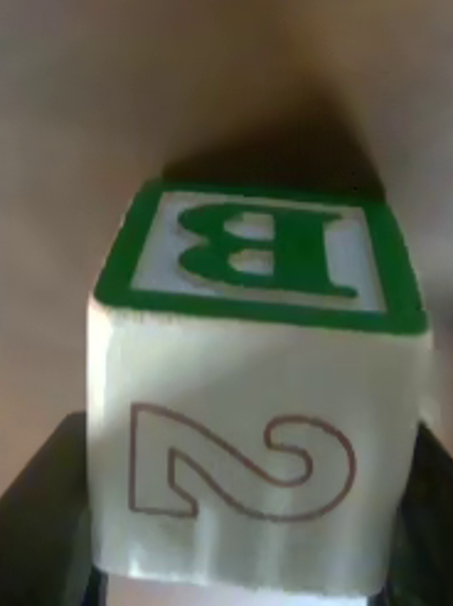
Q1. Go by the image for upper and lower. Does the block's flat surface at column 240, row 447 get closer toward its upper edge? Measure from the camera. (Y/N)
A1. Y

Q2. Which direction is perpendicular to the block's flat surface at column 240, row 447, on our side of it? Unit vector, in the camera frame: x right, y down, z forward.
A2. [-0.04, 0.45, -0.89]

